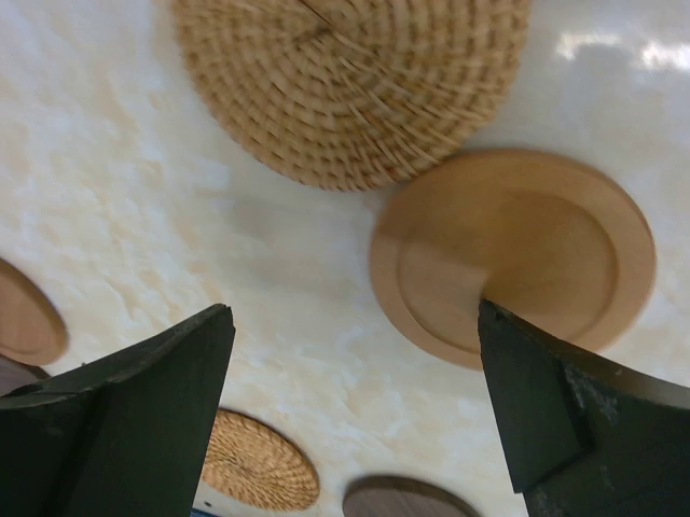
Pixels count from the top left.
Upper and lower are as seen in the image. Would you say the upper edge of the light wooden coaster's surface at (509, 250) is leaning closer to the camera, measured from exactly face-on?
yes
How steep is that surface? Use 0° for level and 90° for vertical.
1°
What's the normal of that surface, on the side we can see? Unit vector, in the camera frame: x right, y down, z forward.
(-0.28, 0.55, -0.79)
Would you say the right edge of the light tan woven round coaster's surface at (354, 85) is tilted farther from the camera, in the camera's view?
no
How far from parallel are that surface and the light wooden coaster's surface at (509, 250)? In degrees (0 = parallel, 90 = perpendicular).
3°
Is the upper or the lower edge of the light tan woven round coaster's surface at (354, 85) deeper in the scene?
the lower edge
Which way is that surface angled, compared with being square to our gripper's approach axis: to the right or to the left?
to the left
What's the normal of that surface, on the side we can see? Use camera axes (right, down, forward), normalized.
(-0.31, 0.51, -0.80)
